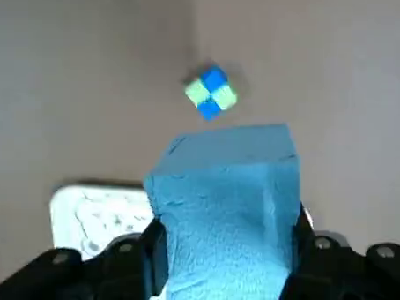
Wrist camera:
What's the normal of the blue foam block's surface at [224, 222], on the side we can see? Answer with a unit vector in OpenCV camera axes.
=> [-0.18, 0.22, -0.96]
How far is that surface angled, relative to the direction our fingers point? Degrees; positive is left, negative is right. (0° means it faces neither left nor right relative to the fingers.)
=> 1
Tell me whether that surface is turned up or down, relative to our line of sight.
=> down
